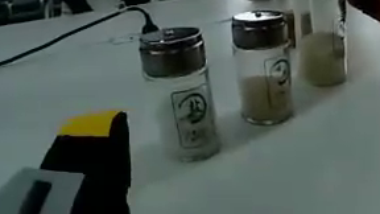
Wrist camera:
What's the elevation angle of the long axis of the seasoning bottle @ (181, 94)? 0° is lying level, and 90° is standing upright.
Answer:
88°
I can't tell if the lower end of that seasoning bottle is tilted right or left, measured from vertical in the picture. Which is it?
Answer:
Right
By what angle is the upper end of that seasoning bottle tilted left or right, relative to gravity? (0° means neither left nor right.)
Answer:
0°
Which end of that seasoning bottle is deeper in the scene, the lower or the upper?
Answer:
The lower end
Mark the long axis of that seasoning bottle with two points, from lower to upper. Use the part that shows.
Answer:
(196, 160) and (171, 28)
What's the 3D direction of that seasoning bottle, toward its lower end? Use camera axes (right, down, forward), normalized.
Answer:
[0.15, 0.89, 0.43]
